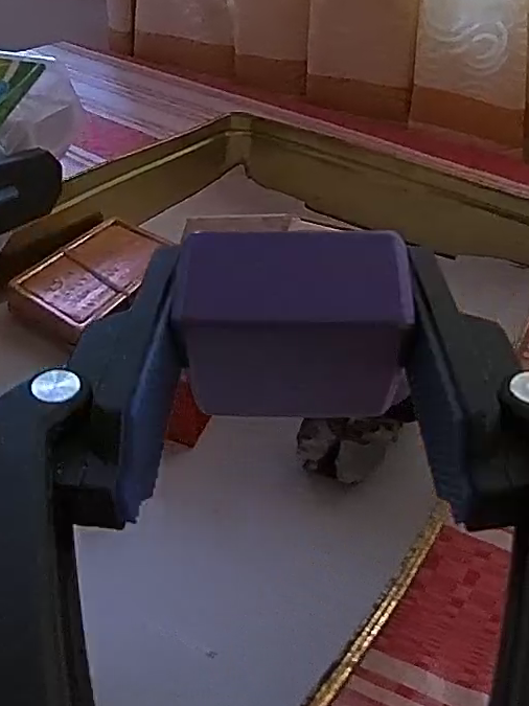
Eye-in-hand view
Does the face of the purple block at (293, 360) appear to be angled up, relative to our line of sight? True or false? False
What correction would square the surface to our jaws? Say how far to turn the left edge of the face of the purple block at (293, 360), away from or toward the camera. Turn it 2 degrees toward the camera
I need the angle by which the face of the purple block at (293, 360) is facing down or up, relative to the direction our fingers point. 18 degrees down
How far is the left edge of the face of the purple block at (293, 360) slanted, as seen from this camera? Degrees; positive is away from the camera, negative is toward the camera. 3
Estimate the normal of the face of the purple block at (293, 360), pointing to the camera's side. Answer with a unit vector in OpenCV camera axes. [-0.06, 0.82, -0.56]
